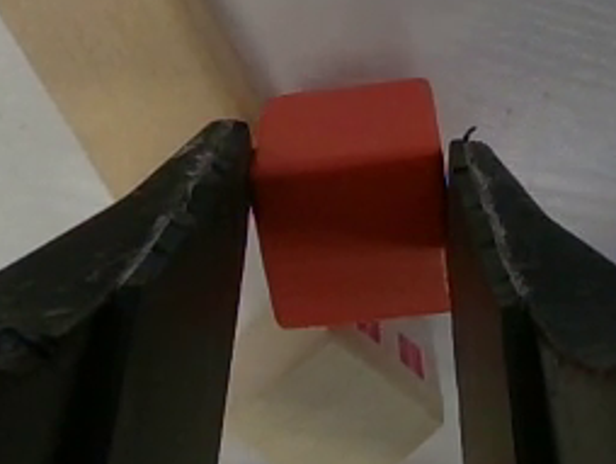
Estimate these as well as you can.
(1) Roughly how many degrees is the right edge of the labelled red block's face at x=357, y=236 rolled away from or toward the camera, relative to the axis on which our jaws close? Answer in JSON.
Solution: {"direction": "away", "degrees": 3}
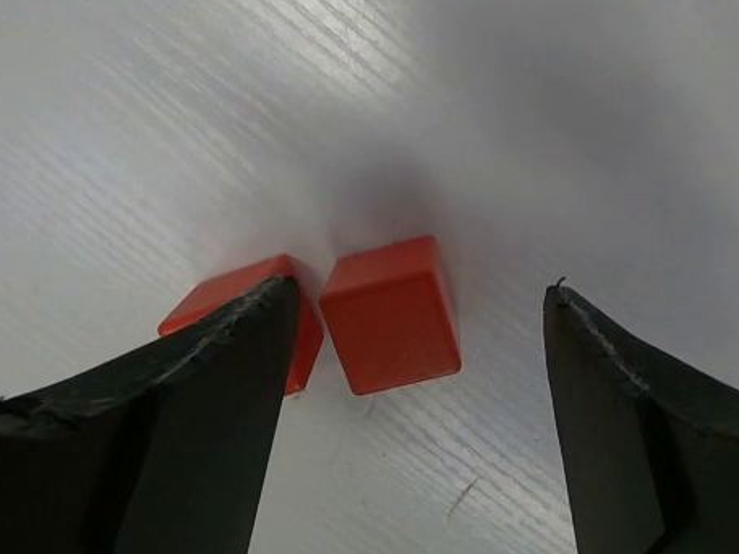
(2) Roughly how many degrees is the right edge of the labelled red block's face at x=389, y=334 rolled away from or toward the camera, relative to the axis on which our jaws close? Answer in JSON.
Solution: {"direction": "away", "degrees": 1}
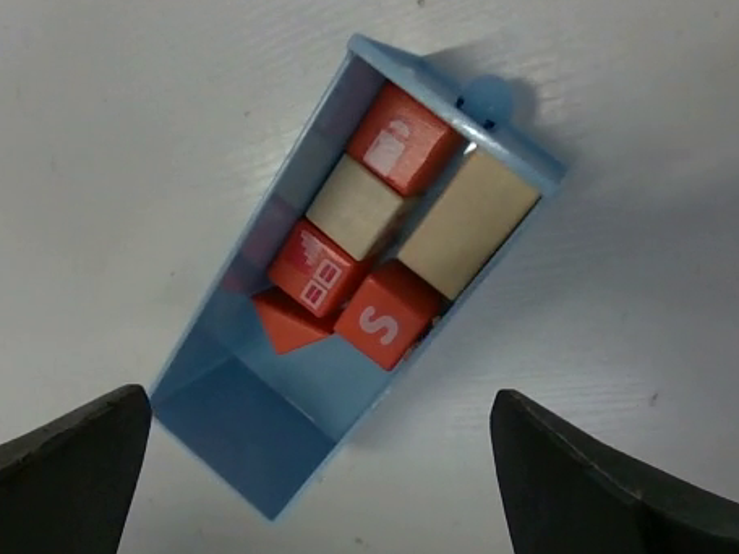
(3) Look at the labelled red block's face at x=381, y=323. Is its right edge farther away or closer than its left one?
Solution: Closer
